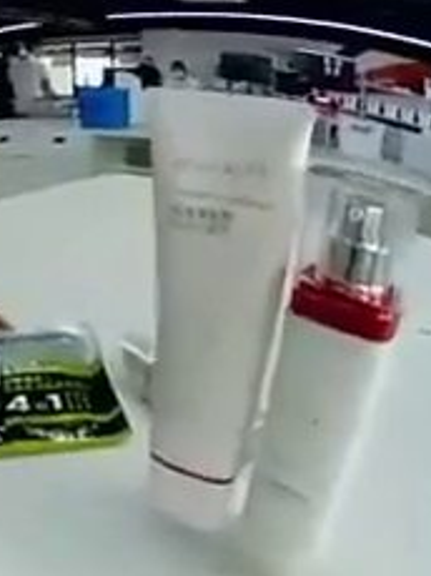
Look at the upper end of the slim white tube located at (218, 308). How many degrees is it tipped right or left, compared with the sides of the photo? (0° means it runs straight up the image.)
right by 7 degrees
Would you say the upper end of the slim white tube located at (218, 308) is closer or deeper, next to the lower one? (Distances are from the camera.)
closer
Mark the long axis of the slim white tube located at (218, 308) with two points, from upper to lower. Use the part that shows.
(236, 93) and (180, 523)
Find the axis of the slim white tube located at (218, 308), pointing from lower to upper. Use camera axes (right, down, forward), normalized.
(0.13, -0.95, -0.28)
